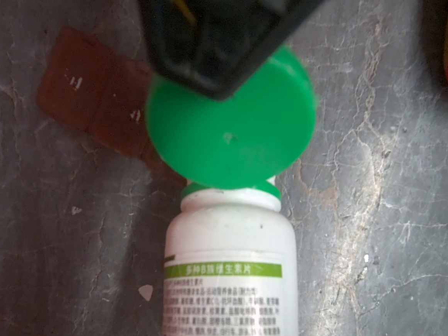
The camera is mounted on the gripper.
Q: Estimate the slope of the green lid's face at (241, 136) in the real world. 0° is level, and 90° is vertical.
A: 55 deg.
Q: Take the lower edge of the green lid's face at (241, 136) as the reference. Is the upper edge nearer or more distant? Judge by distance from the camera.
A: Nearer.
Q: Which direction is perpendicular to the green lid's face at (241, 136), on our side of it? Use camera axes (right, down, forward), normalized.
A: (-0.03, 0.72, -0.69)
